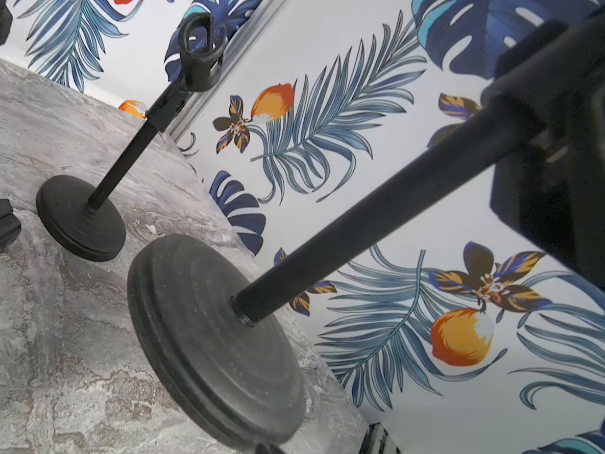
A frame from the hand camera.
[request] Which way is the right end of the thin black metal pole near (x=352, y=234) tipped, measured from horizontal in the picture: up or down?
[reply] Up
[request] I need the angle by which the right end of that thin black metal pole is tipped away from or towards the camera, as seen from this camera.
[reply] Towards the camera by 2°
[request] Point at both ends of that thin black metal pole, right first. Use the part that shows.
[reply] (x=528, y=109) and (x=238, y=315)
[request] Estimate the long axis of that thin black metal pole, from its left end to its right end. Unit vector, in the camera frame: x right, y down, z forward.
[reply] (0.78, -0.62, -0.11)
